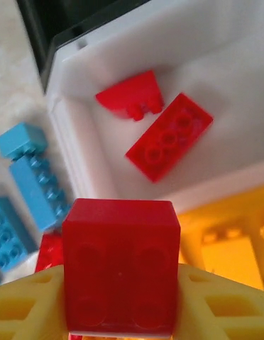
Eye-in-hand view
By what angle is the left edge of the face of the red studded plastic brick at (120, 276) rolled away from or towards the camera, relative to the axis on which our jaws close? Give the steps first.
Normal (right, down, forward): [-0.02, 0.17, -0.99]
Line between the fingertips: [1.00, 0.00, 0.05]
Result: 4 deg away.
